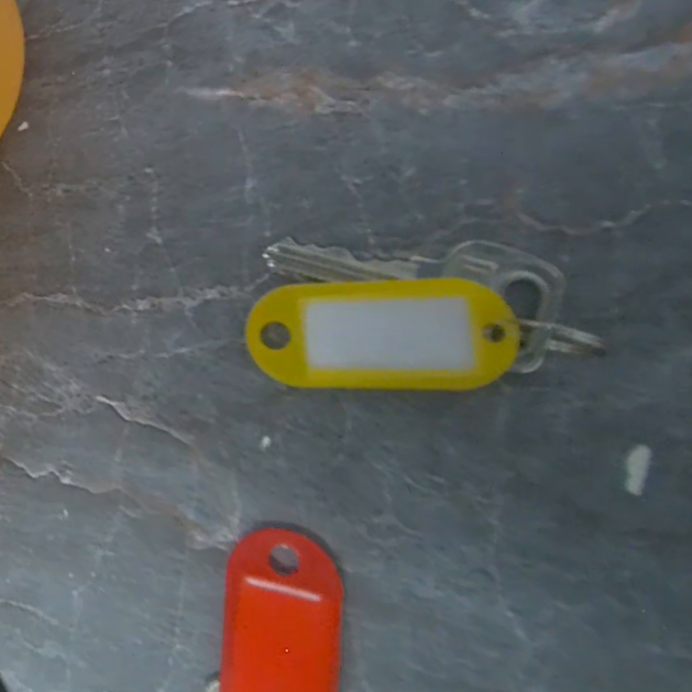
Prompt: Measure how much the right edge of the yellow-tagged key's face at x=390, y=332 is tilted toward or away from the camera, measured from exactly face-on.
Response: 6 deg away

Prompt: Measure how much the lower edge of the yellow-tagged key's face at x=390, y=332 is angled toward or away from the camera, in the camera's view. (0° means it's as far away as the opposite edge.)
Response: 6 deg toward

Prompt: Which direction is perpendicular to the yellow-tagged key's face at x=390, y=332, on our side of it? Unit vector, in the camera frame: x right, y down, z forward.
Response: [0.06, -0.08, -1.00]

